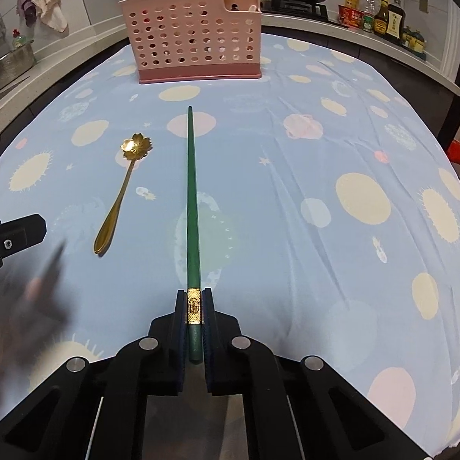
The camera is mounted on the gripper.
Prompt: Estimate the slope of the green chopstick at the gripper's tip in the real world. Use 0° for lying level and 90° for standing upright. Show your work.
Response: Ends: upper <190, 106>; lower <196, 363>
Axis, lower to upper (right, down, forward): x=-0.10, y=-0.83, z=0.55
Up: x=0.01, y=-0.53, z=-0.85
Result: 2 degrees.

